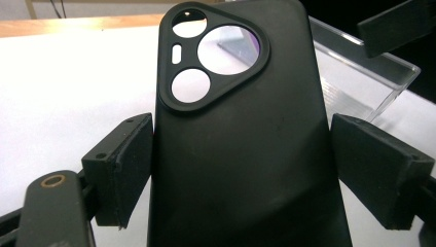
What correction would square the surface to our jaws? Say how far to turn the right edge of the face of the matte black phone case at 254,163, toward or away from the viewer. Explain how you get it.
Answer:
Normal (right, down, forward): [-0.05, -0.23, -0.97]
Line between the fingertips: [1.00, 0.00, 0.00]
Result: Turn it away from the viewer by 3°
